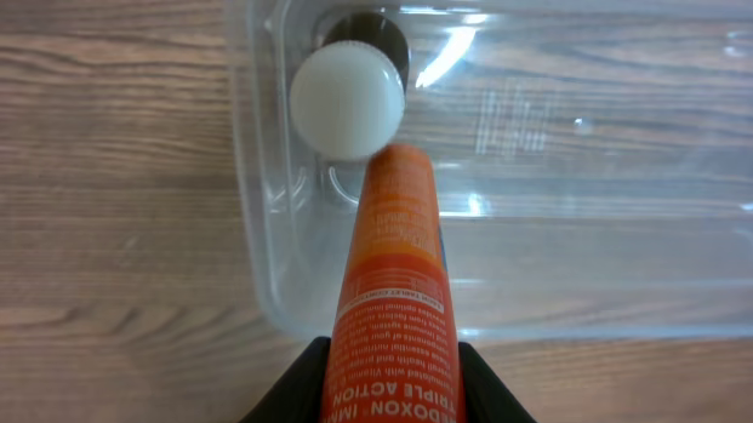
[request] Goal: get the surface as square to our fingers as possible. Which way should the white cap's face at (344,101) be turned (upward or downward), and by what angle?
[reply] 0°.
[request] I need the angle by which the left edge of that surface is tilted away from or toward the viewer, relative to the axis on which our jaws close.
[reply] 0°.
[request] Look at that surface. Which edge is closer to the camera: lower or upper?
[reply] Upper.
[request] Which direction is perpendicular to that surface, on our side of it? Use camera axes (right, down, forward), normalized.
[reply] [-0.03, 0.42, -0.91]
